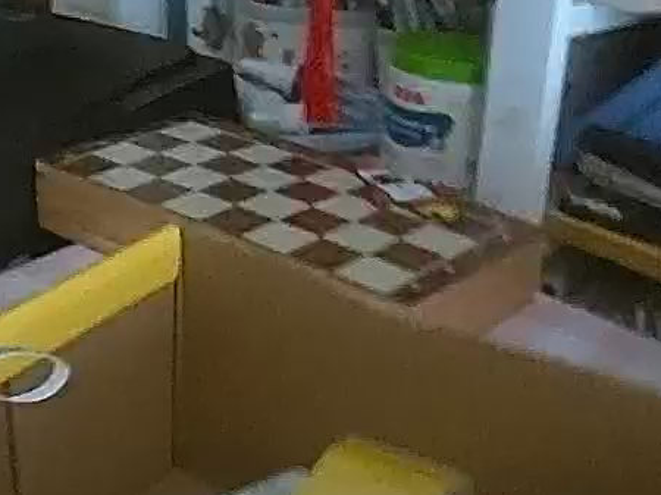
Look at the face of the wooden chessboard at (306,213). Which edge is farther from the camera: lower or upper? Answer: upper
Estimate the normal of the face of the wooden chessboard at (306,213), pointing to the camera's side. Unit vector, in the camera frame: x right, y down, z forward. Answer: x=0.07, y=-0.90, z=-0.42
